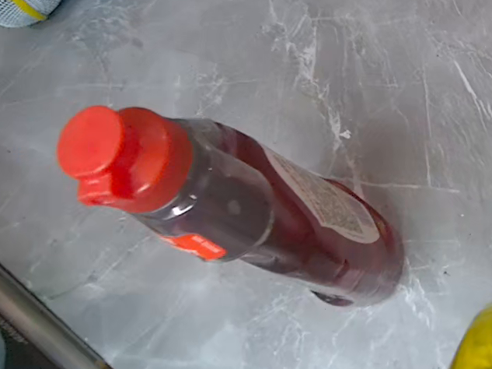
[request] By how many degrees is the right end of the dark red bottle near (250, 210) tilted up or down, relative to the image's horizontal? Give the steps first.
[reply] Ends: right (400, 275); left (64, 128)
Result: 24 degrees down
